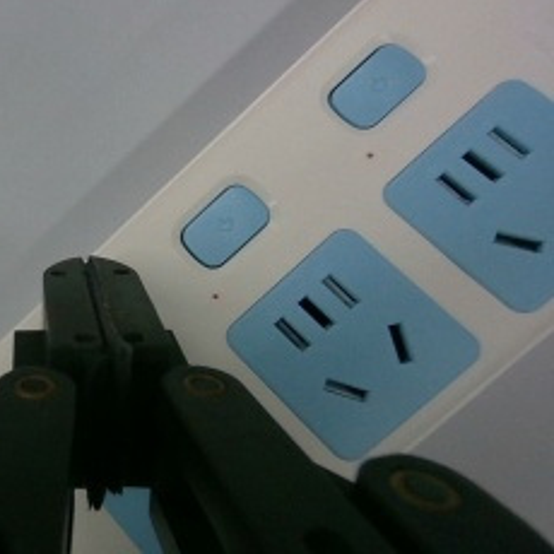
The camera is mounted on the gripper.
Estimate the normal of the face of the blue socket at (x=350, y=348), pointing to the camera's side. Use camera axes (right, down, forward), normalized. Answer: x=0.18, y=-0.10, z=-0.98
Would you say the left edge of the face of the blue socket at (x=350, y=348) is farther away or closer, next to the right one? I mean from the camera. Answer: closer
